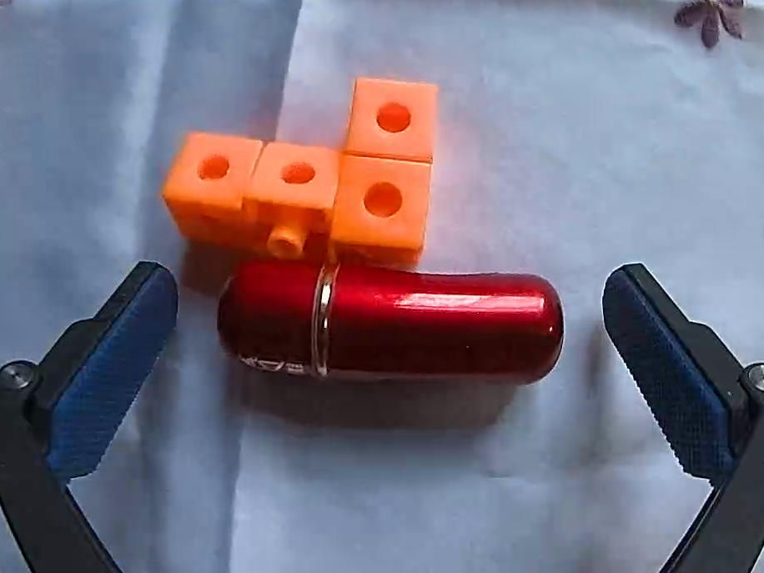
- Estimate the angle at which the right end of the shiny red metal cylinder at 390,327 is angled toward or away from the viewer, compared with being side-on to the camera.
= 0 deg.
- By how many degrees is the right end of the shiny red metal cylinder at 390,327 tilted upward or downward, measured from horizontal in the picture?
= 3 deg down.
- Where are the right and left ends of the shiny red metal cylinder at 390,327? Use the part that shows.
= 562,328 and 218,310
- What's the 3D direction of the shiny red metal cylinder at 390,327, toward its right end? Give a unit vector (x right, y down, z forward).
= [1.00, 0.06, -0.03]
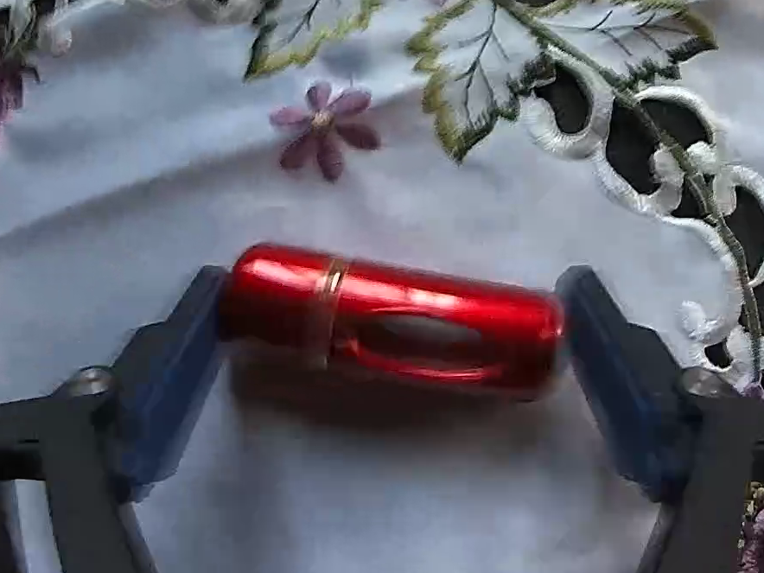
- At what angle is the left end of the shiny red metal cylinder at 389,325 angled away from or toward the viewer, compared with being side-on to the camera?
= 3 deg away.
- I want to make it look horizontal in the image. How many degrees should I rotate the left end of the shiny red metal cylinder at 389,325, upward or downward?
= Turn it 13 deg down.
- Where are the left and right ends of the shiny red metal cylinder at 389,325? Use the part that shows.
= 222,279 and 559,357
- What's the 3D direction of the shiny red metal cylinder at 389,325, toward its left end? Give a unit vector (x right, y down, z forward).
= [-0.97, -0.23, 0.08]
